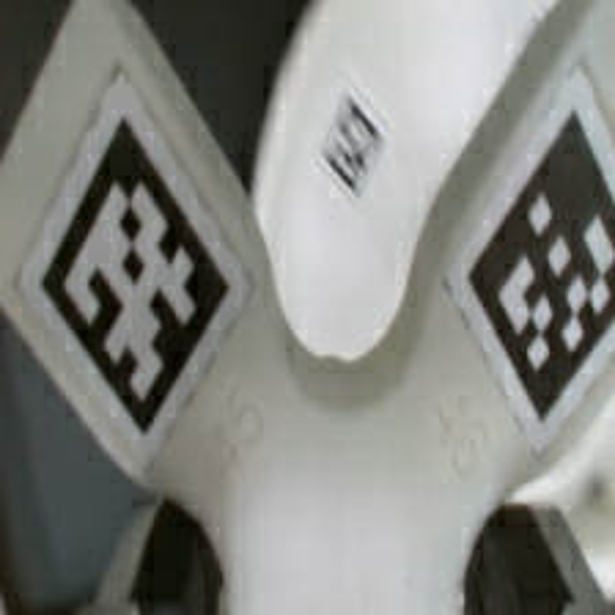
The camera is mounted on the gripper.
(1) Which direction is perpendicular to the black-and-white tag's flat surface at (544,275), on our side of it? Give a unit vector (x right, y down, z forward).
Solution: [0.00, 0.34, -0.94]
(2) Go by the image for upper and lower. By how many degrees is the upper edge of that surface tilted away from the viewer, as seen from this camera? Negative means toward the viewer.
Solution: -20
